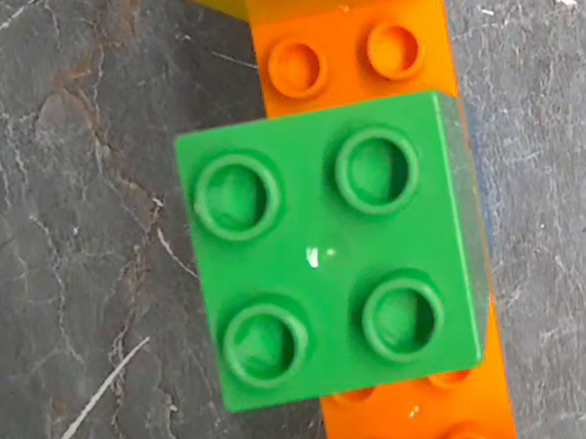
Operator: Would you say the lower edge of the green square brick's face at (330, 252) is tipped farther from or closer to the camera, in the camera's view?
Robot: farther from the camera
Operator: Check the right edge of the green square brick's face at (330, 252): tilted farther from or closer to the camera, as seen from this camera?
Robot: closer to the camera
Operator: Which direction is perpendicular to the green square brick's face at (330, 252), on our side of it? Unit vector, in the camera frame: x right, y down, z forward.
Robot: [-0.21, 0.13, -0.97]
